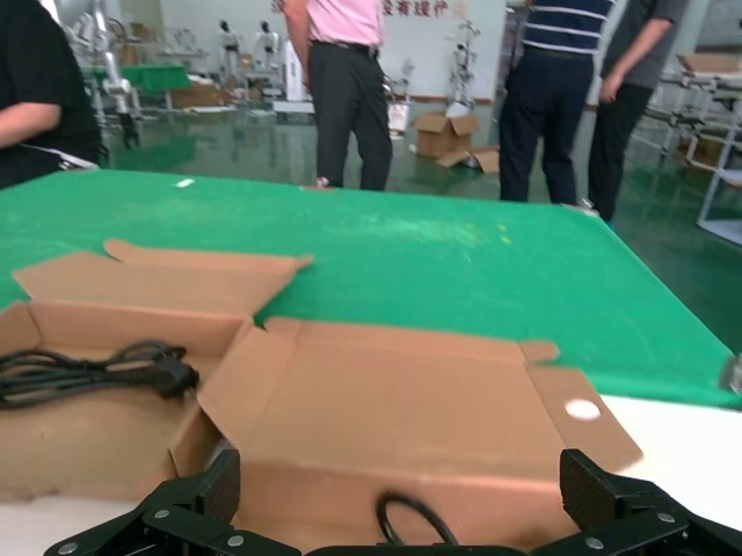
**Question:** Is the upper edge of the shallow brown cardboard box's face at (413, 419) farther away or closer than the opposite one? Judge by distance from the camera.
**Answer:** Farther away

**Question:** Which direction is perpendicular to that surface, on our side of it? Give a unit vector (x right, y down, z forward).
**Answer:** x=0.06, y=-0.94, z=-0.34

